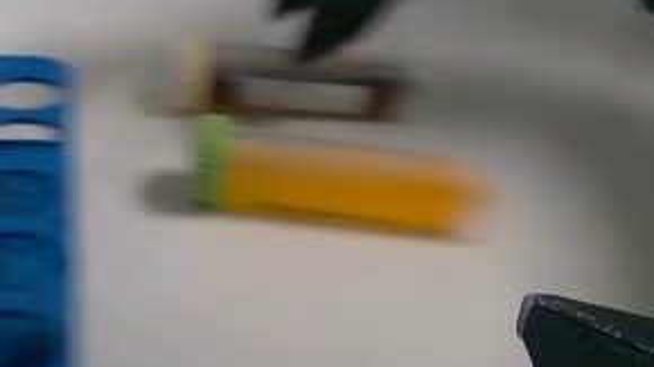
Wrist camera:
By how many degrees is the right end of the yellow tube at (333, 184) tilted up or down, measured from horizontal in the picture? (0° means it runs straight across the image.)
8 degrees down.
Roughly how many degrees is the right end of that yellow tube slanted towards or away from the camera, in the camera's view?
8 degrees away from the camera.
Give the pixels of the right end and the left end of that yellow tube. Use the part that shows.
(482, 204) and (192, 166)
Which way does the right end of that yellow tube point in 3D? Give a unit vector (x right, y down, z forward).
(0.98, 0.14, 0.13)
